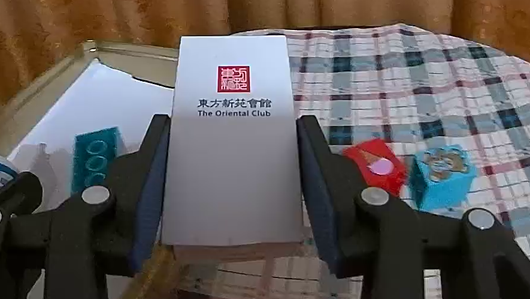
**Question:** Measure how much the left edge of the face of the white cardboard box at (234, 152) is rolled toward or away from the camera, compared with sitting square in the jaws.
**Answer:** 1 degree away

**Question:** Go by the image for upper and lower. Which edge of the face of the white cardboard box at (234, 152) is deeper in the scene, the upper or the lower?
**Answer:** upper

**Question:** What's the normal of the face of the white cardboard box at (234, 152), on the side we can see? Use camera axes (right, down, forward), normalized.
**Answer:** (0.07, -0.35, -0.93)

